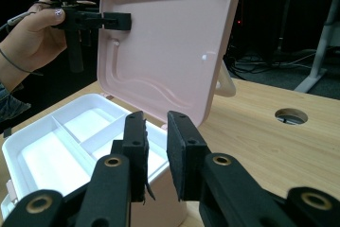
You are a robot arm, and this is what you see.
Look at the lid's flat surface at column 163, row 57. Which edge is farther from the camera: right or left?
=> The left edge.
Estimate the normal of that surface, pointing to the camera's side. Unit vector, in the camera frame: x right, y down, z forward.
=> [-0.65, 0.15, -0.75]
